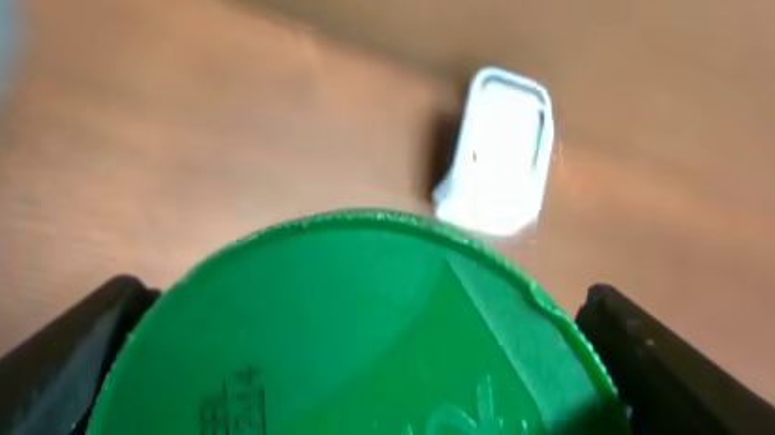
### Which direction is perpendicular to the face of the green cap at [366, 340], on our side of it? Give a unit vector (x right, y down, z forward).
(0.01, -0.13, -0.99)

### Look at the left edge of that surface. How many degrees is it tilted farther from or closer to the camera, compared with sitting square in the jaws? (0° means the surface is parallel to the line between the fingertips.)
farther from the camera by 3°

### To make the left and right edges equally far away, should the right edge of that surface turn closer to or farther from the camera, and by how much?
turn it farther from the camera by 1°

